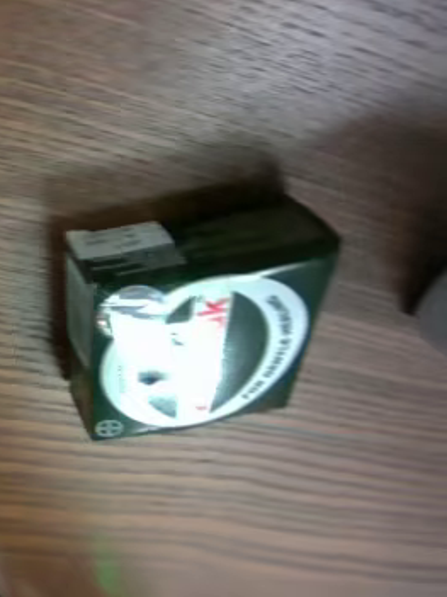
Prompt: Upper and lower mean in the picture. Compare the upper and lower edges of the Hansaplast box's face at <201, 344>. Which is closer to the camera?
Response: the upper edge

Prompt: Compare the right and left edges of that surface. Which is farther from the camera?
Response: the right edge

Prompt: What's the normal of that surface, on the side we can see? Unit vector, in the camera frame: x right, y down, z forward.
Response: x=0.44, y=0.57, z=-0.70

